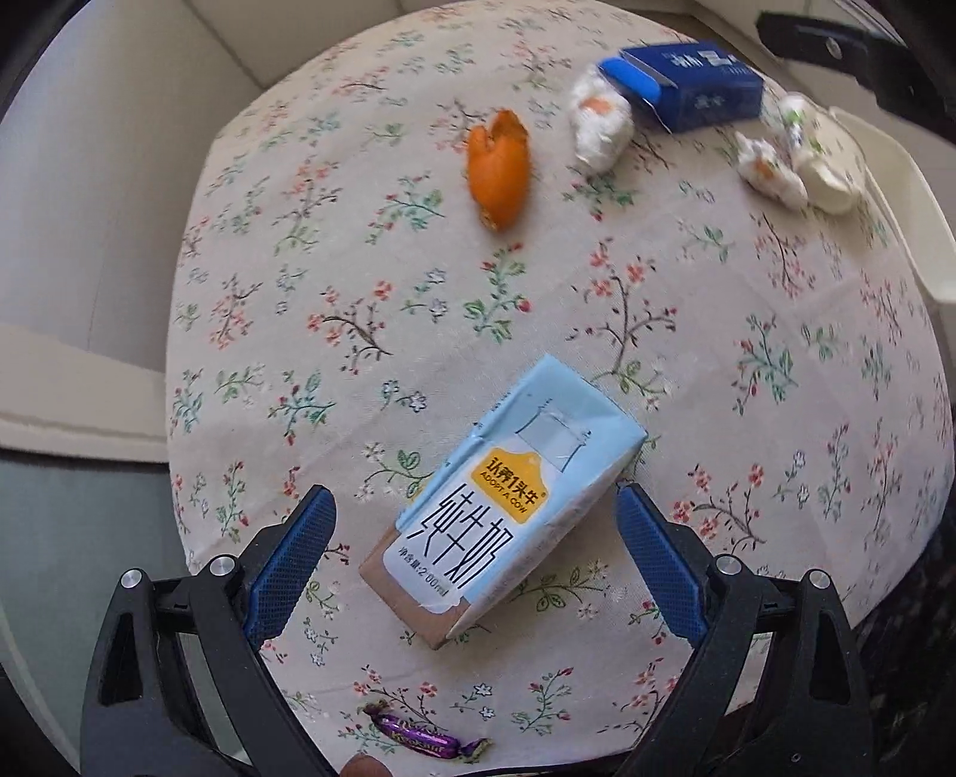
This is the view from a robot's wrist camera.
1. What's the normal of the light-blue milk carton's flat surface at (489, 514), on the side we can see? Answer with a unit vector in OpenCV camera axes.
x=-0.23, y=-0.26, z=-0.94
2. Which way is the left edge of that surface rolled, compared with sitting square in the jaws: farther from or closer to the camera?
Farther from the camera
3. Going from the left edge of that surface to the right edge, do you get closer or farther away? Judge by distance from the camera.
Closer
